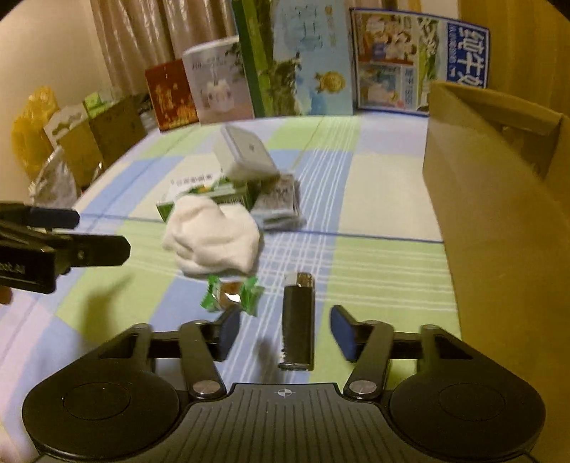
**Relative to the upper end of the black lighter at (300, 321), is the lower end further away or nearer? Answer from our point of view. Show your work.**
Ends: lower (300, 370); upper (300, 272)
Axis, upper to lower (right, down, forward): [-0.03, 0.71, -0.70]
Result: nearer

